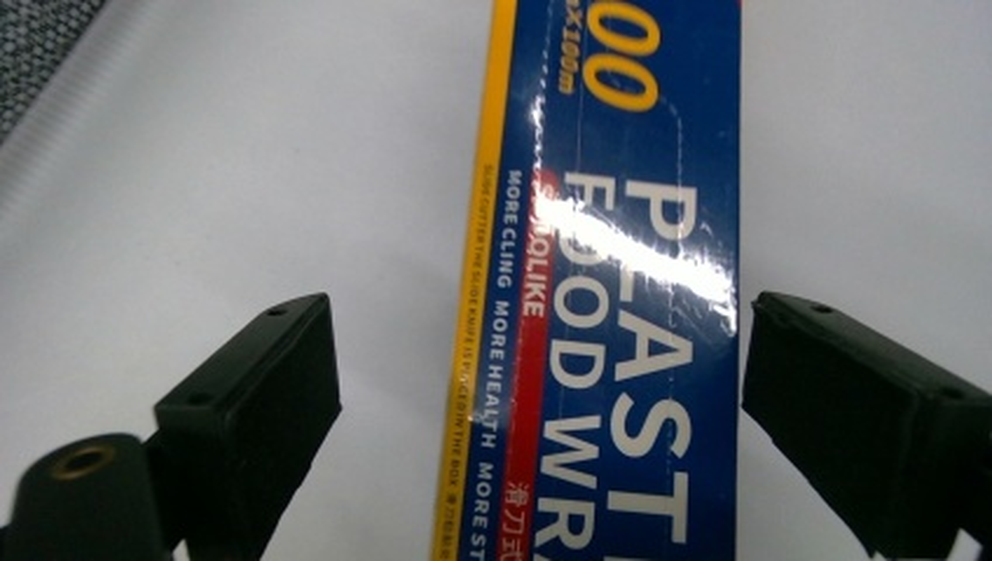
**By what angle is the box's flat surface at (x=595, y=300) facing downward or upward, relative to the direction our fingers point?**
Up by 29 degrees.

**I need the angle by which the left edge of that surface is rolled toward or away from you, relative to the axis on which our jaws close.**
0 degrees.

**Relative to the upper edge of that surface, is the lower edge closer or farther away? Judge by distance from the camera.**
Closer.

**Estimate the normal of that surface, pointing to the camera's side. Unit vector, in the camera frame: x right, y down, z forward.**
[0.00, -0.19, -0.98]

